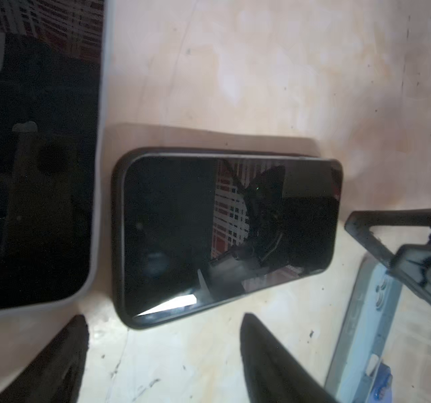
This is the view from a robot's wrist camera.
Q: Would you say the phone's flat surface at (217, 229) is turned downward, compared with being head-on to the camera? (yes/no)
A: Yes
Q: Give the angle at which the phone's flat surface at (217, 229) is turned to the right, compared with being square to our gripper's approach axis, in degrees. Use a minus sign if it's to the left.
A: 26
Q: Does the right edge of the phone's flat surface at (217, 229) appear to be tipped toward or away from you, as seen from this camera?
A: Away
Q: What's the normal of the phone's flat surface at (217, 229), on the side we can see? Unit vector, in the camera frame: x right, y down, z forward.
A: [0.62, 0.14, -0.77]
